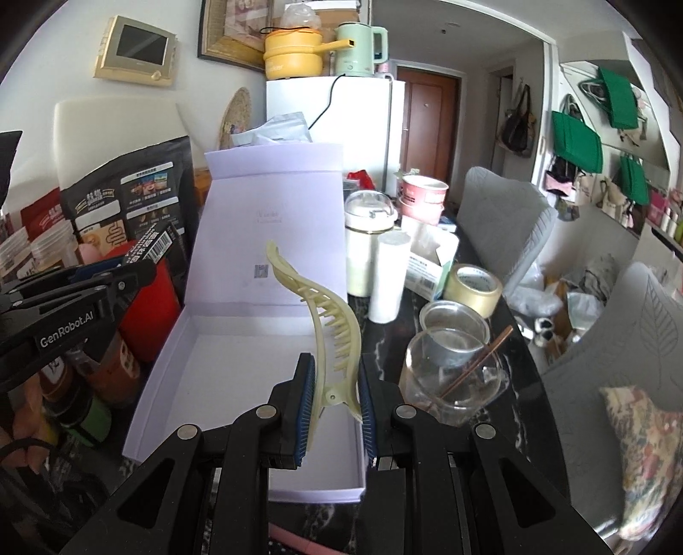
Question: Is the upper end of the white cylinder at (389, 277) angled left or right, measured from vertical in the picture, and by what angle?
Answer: 7° right

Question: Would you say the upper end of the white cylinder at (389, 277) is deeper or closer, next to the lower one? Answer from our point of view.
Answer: closer

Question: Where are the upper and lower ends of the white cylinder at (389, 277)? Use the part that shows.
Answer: (394, 229) and (383, 324)

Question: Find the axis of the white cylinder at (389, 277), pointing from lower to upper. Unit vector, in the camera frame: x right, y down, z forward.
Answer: x=0.00, y=-0.84, z=-0.54

